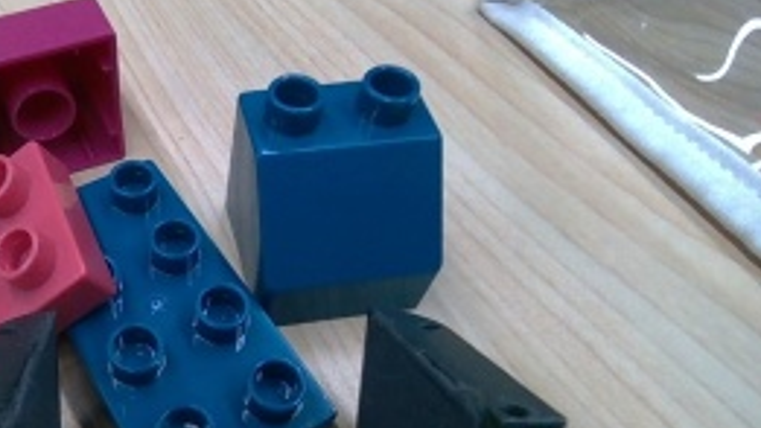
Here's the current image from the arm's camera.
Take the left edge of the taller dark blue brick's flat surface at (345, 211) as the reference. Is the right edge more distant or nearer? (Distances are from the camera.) more distant
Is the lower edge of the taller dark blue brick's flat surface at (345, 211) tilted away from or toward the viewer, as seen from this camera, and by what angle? 7 degrees away from the viewer
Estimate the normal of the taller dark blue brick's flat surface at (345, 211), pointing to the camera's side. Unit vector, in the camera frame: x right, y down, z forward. x=0.37, y=0.12, z=-0.92
